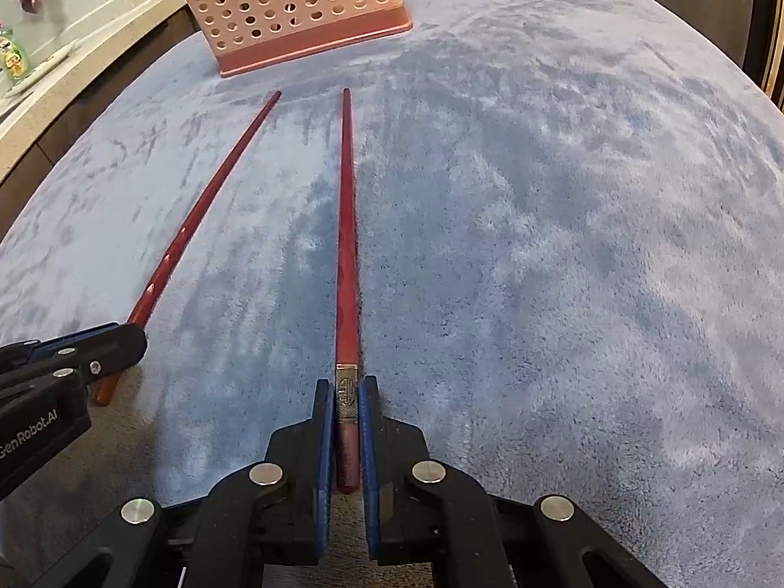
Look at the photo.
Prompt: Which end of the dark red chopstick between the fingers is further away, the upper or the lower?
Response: the upper end

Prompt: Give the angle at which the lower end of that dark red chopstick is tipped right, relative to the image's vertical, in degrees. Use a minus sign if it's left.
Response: 0

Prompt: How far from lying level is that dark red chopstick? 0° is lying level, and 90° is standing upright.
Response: 2°

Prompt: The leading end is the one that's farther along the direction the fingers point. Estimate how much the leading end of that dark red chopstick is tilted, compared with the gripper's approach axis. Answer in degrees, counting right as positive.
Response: 0

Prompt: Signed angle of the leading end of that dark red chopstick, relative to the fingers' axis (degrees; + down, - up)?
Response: -37

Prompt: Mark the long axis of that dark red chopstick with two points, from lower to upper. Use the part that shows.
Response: (347, 492) and (347, 89)

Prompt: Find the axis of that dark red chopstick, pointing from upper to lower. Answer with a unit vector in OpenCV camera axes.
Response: x=0.07, y=0.79, z=-0.61

